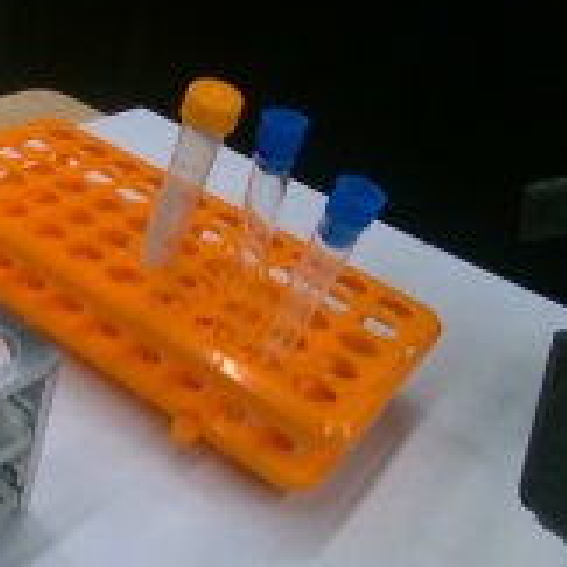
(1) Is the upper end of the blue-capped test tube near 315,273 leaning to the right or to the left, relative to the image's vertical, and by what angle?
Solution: 28 degrees to the right
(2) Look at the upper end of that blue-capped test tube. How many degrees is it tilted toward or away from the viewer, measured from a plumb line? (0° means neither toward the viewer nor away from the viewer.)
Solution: 4 degrees toward the viewer
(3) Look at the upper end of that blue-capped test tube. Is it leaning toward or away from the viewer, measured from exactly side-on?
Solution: Toward the viewer
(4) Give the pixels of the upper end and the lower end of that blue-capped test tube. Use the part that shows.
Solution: 365,179 and 268,362
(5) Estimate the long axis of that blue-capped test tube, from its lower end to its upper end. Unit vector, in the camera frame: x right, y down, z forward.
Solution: x=0.37, y=-0.77, z=-0.52
